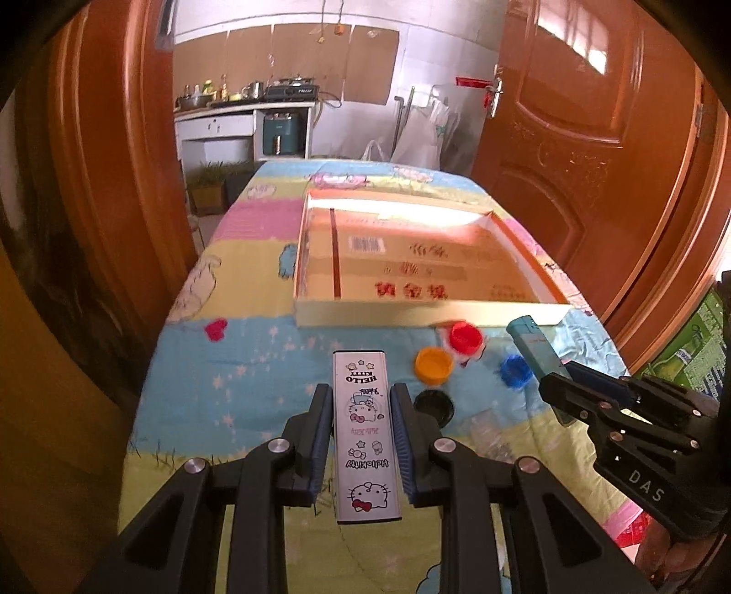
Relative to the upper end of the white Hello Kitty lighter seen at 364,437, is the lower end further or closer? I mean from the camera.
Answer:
closer
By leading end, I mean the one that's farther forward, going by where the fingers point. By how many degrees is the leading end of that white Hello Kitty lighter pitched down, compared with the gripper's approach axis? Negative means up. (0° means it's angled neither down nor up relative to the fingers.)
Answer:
-40
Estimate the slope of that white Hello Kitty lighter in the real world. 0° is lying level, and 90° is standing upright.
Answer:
8 degrees
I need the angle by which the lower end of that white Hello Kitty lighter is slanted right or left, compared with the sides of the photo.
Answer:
2 degrees right
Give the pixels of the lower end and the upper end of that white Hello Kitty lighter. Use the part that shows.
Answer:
368,522 and 360,350
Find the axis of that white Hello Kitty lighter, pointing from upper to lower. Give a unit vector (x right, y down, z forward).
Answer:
(0.04, 0.77, -0.63)
